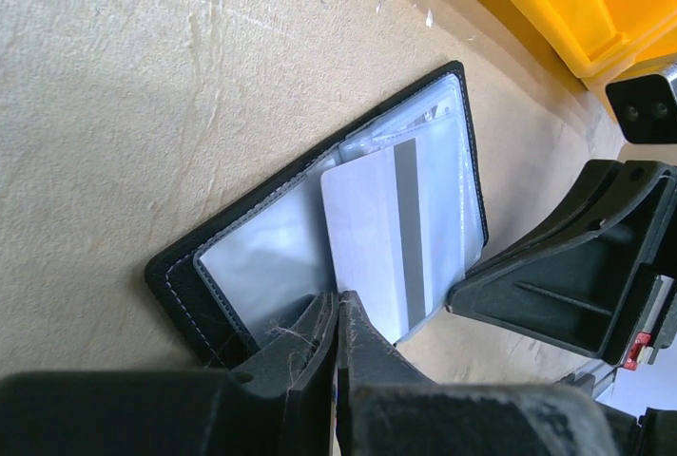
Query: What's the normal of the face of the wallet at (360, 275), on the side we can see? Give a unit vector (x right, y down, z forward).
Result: [0.64, 0.20, -0.74]
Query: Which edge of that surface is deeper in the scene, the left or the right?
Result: right
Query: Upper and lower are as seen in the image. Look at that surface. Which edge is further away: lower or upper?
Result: lower
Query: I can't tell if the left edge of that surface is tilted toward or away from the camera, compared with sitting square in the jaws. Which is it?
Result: toward
